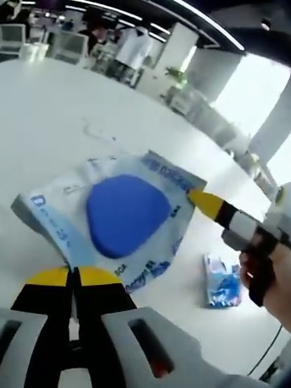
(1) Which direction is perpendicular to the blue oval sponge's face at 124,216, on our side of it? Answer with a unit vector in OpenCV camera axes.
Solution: (0.56, -0.55, -0.62)
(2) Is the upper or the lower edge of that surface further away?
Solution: Upper.
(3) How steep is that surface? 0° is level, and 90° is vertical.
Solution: 2 degrees.
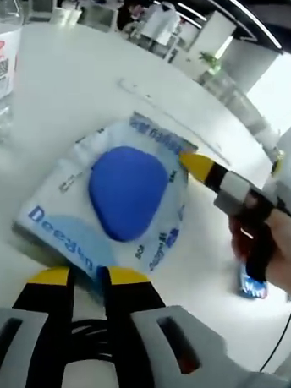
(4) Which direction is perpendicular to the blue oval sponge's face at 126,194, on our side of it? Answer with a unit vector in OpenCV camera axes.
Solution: (0.55, -0.42, -0.72)
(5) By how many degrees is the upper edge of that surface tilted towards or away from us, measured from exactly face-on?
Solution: 29 degrees away.
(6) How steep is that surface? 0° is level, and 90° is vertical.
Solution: 1 degree.
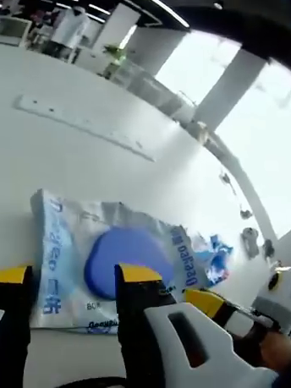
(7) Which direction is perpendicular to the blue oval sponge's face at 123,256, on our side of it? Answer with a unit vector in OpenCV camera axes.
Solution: (0.69, -0.52, -0.50)
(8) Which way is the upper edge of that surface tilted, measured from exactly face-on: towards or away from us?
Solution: Away.
